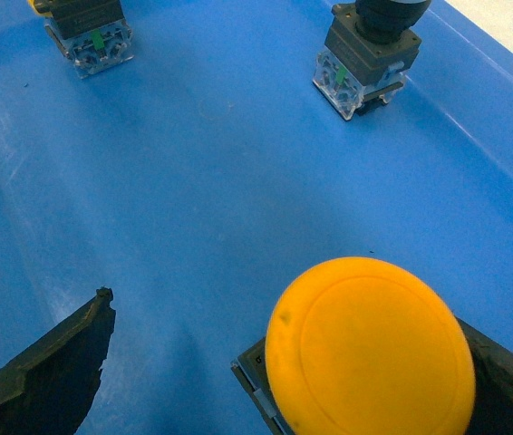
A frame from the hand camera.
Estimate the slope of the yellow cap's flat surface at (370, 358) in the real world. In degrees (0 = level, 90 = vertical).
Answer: 3°.
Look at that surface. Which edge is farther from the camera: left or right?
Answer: The right edge.
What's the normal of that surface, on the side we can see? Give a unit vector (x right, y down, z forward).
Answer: (0.15, -0.43, -0.89)
